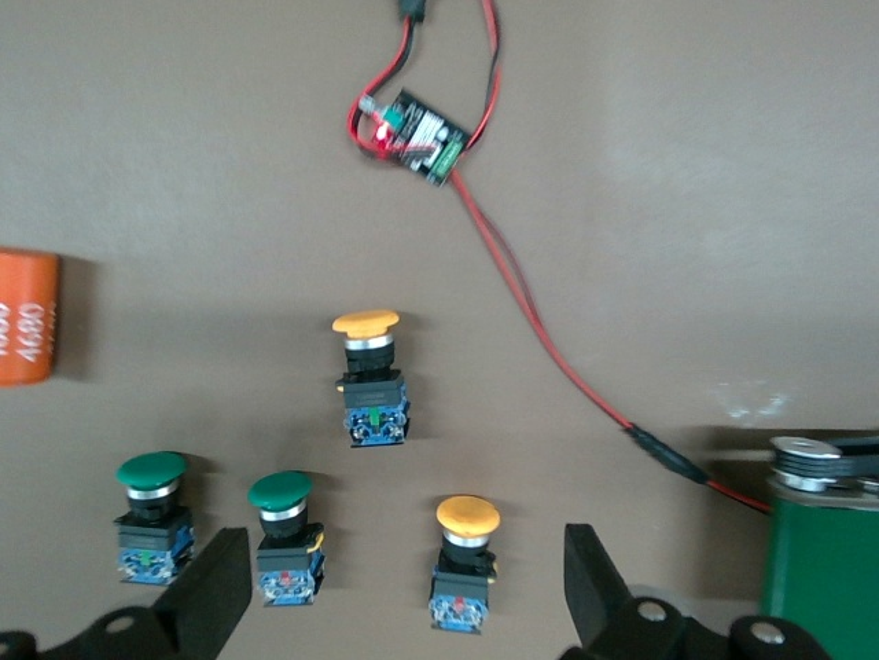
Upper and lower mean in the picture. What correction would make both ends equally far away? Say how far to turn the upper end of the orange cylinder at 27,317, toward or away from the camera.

turn it away from the camera by 9°

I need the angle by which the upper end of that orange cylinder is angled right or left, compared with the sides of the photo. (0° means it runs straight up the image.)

right by 4°

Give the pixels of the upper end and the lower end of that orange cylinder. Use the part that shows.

31,250 and 22,385

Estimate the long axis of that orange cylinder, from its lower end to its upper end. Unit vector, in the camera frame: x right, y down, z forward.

[0.15, -0.98, -0.10]

